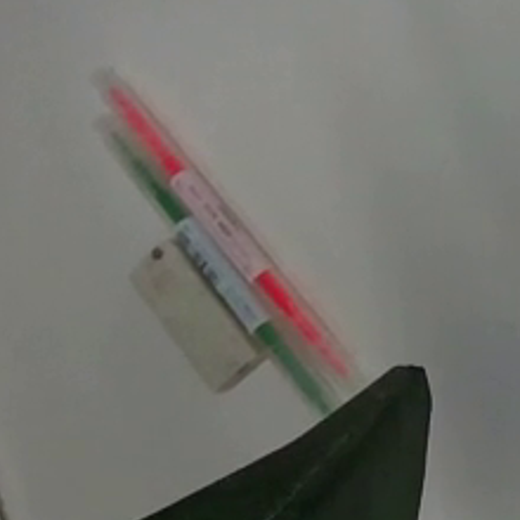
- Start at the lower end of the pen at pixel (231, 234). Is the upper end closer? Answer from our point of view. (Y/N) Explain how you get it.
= Ends: upper (104, 78); lower (347, 377)
Axis, lower to upper (right, down, forward): (-0.57, -0.73, 0.38)
Result: N
